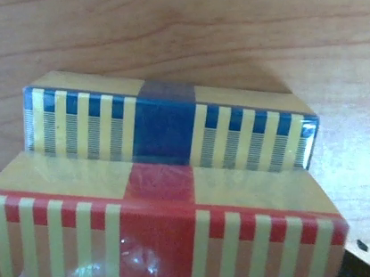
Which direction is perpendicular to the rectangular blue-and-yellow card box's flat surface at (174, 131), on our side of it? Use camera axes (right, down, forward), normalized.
(0.04, 0.32, -0.95)
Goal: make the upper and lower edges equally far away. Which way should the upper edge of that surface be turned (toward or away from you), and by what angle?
turn it away from me by 17 degrees
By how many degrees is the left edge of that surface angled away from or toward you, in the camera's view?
toward me by 1 degree
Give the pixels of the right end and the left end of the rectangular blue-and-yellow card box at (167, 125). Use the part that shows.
(316, 139) and (22, 111)
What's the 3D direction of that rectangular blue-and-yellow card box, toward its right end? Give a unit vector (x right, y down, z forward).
(0.99, 0.09, 0.07)
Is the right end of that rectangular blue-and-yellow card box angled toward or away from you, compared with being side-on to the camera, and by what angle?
away from me by 1 degree
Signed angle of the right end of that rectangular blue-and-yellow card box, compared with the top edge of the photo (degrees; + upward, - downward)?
-5
